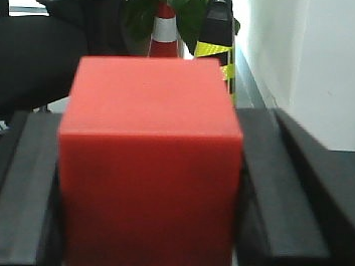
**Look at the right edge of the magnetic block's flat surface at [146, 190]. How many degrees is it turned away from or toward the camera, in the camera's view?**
2° away

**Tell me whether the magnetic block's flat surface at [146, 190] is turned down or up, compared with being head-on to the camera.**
down

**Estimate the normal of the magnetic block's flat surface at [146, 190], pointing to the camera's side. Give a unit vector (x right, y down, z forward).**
(0.08, 0.57, -0.82)

